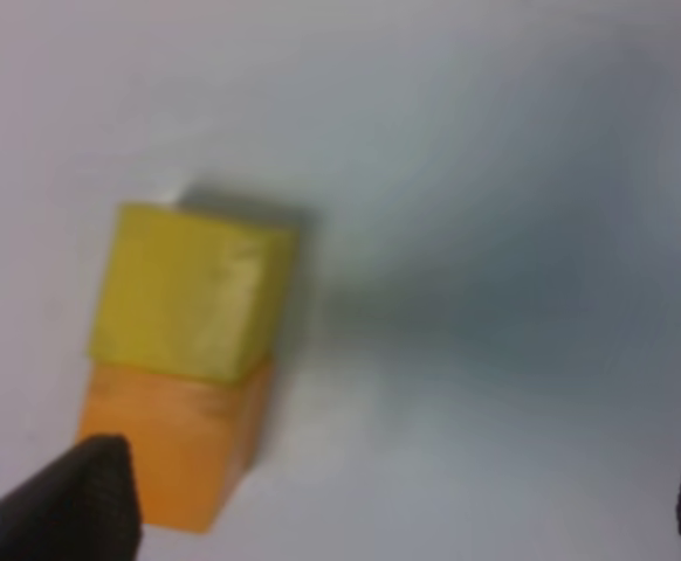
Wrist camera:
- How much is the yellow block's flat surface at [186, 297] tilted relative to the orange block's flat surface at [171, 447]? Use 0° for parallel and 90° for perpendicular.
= 3 degrees.
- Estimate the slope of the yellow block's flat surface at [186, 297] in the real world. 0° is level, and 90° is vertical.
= 6 degrees.
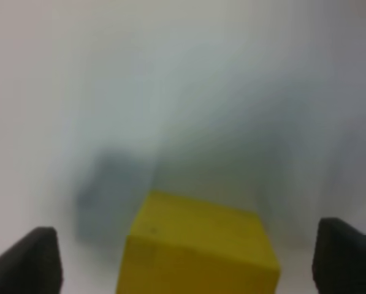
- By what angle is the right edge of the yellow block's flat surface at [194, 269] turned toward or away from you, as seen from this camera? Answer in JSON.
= {"direction": "none", "degrees": 0}
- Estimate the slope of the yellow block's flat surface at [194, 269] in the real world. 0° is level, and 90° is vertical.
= 2 degrees.
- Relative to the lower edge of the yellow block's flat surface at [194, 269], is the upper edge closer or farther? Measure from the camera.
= Closer.
